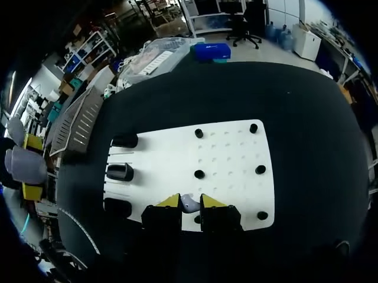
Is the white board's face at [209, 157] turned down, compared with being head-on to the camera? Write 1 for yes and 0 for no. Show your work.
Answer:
Normal (right, down, forward): (-0.27, -0.39, -0.88)
Result: 0
